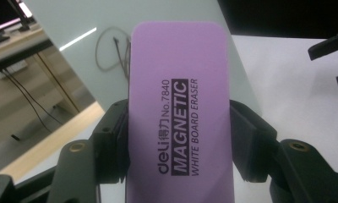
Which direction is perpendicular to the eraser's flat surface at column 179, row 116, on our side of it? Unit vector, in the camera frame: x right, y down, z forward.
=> x=0.07, y=-0.10, z=-0.99
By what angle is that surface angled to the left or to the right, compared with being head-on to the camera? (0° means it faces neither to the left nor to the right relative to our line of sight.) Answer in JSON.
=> {"direction": "right", "degrees": 7}
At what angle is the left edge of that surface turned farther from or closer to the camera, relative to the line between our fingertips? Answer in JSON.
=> {"direction": "closer", "degrees": 1}
